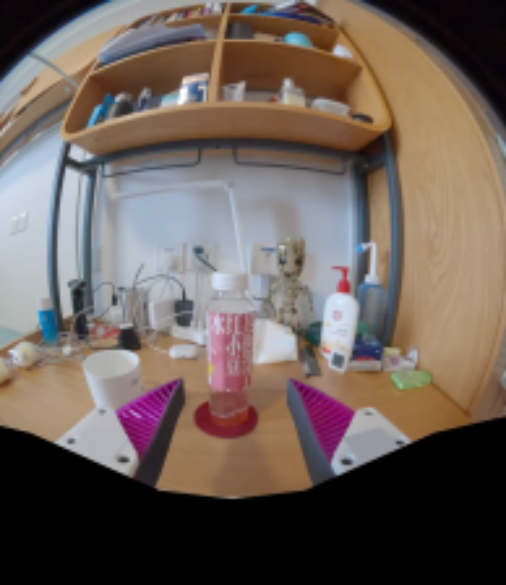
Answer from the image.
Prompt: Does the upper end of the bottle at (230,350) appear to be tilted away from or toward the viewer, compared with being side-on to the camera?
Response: Toward the viewer.

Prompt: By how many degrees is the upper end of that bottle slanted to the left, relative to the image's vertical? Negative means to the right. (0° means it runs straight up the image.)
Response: -2

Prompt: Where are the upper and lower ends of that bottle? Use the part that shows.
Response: (233,273) and (228,426)

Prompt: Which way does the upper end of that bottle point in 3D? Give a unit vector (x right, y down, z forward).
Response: (0.04, -0.99, -0.15)

